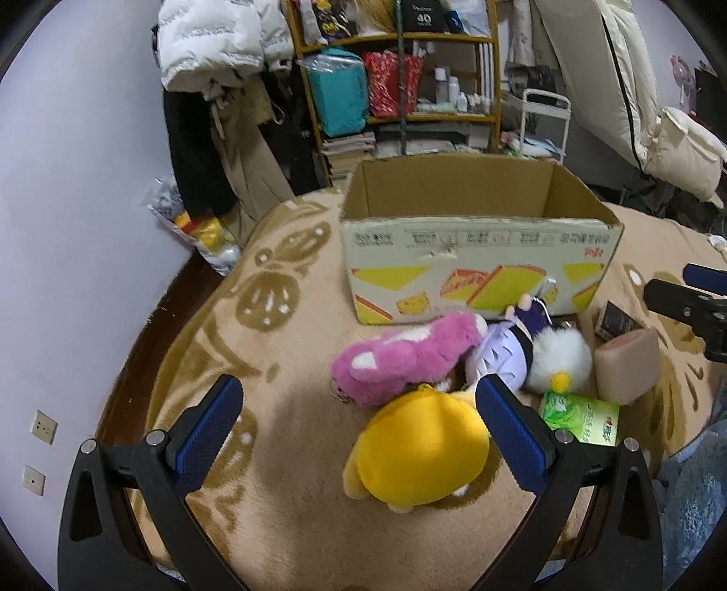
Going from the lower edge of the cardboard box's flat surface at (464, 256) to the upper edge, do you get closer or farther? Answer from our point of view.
Closer.

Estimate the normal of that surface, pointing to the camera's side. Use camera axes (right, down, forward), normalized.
x=-0.08, y=0.73, z=-0.67

